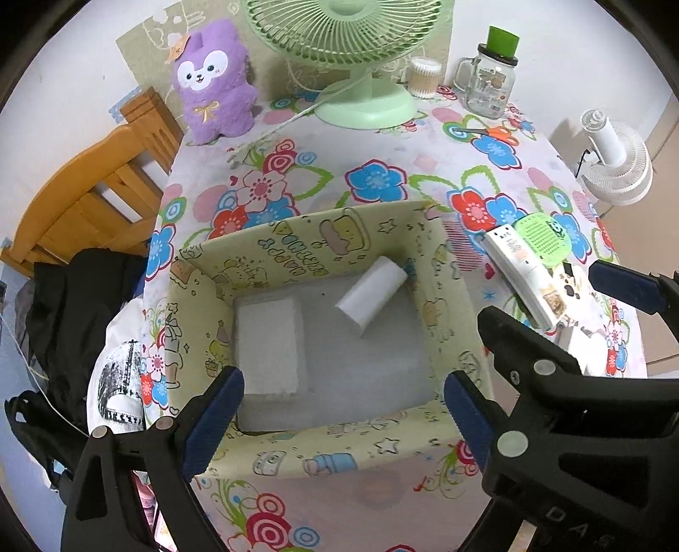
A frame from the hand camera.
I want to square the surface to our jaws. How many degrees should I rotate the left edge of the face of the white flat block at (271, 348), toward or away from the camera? turn it 9° toward the camera
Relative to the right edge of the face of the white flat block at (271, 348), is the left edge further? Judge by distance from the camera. yes
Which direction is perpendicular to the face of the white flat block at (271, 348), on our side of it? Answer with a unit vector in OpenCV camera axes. x=-0.15, y=-0.38, z=-0.91
